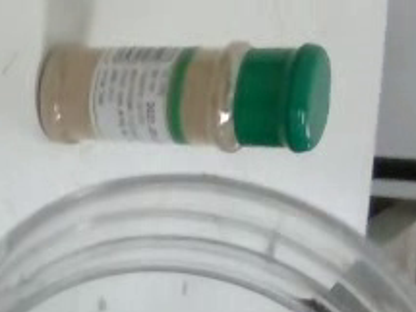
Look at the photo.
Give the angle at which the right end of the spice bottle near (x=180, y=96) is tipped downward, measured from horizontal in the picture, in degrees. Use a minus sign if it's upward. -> 1
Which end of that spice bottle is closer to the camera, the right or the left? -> the right end
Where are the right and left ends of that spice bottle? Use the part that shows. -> (x=330, y=99) and (x=38, y=93)
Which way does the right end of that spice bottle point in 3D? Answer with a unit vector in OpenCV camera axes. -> (0.93, 0.08, -0.37)
